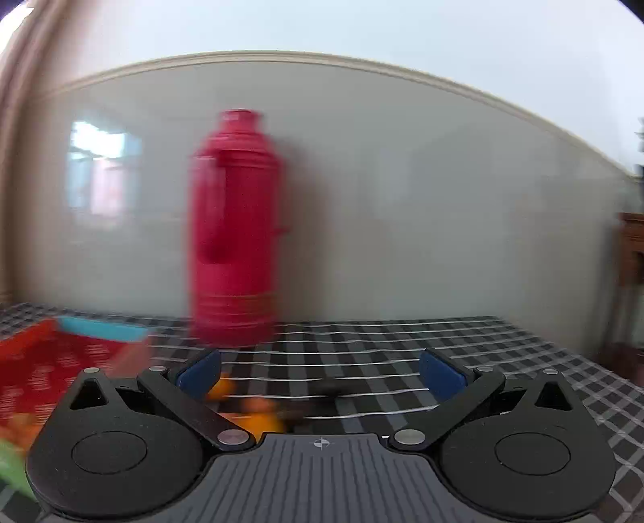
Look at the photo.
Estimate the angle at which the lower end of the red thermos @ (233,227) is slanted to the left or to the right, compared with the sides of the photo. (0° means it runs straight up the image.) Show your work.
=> Ends: lower (232,347); upper (244,109)
Result: left by 3°
